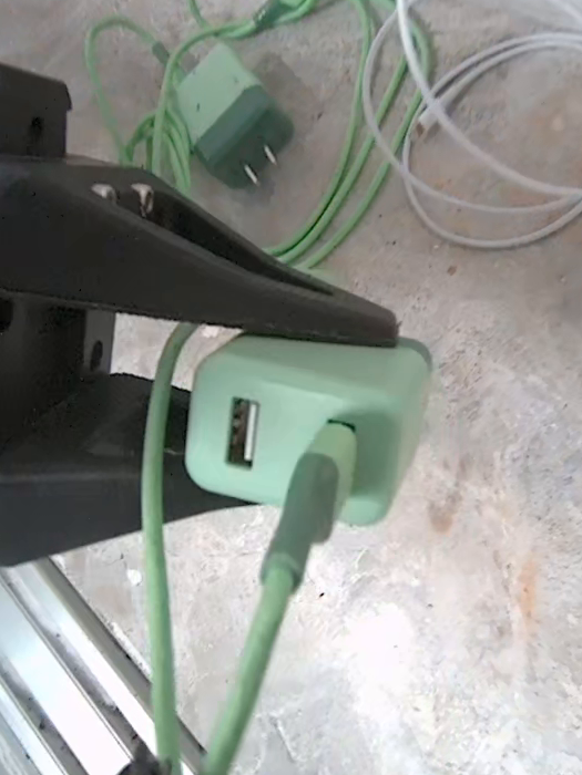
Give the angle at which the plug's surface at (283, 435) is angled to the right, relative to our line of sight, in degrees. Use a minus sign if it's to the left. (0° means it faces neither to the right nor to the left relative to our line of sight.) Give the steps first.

Normal (right, down, forward): [-0.37, 0.09, -0.93]
Result: -22

